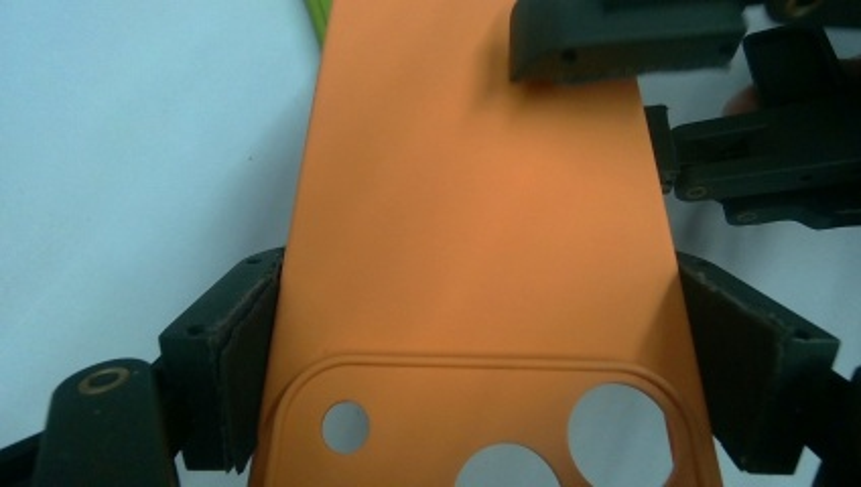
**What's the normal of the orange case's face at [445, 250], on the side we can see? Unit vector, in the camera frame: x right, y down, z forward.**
x=-0.01, y=-0.36, z=-0.93

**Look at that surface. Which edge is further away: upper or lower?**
Upper

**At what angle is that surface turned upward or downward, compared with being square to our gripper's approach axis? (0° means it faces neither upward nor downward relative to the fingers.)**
Up by 39 degrees

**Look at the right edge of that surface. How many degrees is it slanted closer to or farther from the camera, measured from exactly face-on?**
Farther by 2 degrees

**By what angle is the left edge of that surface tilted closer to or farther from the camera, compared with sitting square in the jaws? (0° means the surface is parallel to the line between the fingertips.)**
0 degrees

